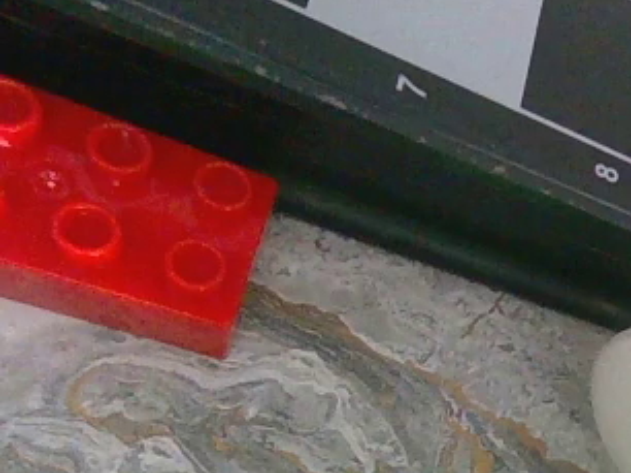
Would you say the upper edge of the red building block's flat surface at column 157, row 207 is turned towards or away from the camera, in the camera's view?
Away from the camera

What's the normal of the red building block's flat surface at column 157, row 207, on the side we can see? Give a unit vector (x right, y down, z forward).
[0.14, -0.31, -0.94]

